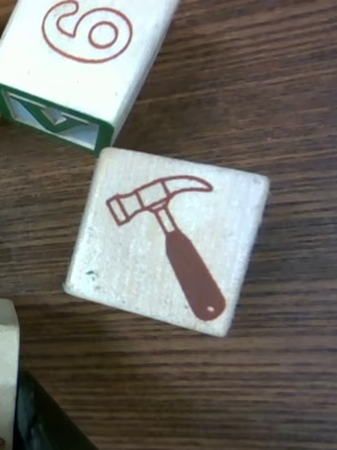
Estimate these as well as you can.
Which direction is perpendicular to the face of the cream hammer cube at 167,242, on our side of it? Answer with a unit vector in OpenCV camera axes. (0.19, -0.06, -0.98)
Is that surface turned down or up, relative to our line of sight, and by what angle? 1° up
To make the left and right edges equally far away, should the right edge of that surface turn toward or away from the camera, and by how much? turn it 11° toward the camera
